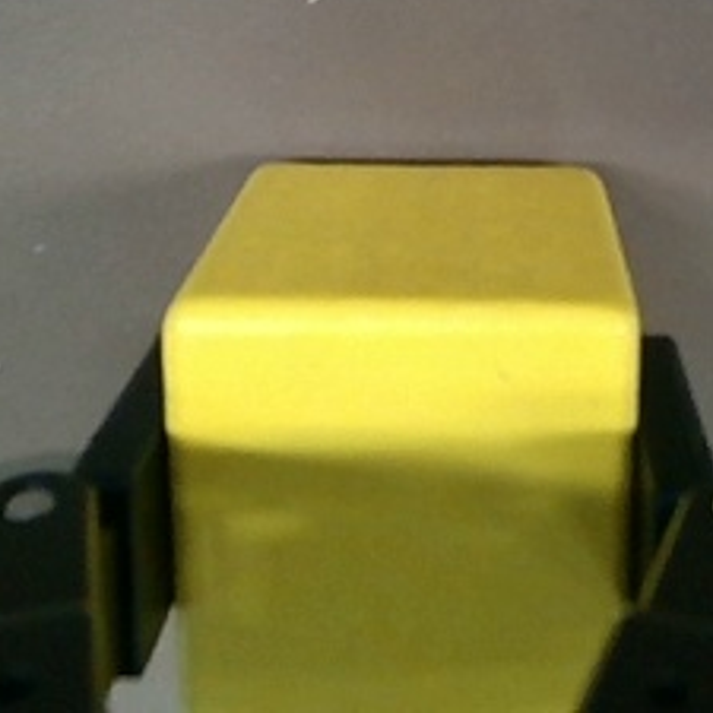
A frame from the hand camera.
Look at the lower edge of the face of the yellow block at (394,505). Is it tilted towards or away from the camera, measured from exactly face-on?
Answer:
away
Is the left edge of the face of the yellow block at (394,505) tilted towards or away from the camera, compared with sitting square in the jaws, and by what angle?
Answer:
towards by 4°
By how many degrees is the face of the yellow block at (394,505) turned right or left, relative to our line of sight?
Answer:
left by 1°
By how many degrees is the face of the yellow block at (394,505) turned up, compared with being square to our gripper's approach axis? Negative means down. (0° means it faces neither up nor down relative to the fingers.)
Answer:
0
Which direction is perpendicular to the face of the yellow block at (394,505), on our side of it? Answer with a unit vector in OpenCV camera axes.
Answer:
(-0.04, 0.42, -0.91)
